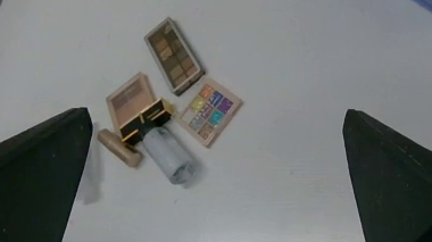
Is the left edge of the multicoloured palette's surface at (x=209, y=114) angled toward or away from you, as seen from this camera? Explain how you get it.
Normal (right, down, forward): [-0.49, -0.38, -0.78]
Result: away from me
